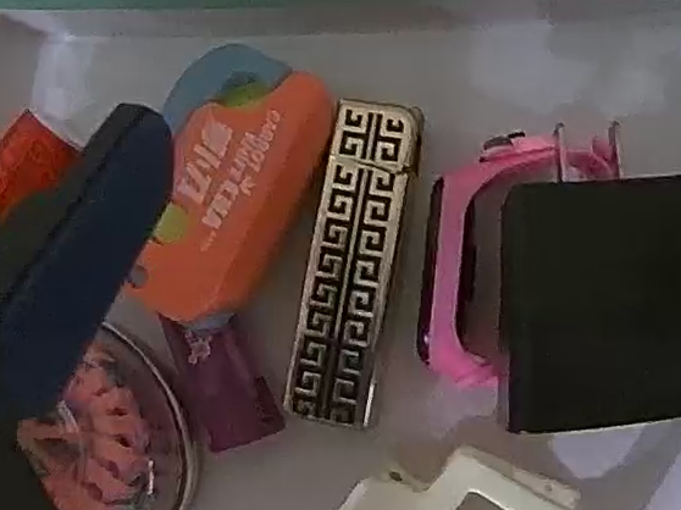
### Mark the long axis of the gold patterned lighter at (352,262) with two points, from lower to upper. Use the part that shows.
(322,420) and (384,103)

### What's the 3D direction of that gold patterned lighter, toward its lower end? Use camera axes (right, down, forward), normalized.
[-0.20, 0.98, -0.03]

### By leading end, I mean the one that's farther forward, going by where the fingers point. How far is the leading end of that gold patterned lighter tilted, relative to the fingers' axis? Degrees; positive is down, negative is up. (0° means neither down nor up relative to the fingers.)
-44

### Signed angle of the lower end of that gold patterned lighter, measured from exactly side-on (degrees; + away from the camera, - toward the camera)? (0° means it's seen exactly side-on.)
-2

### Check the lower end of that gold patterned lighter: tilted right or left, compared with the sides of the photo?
Left

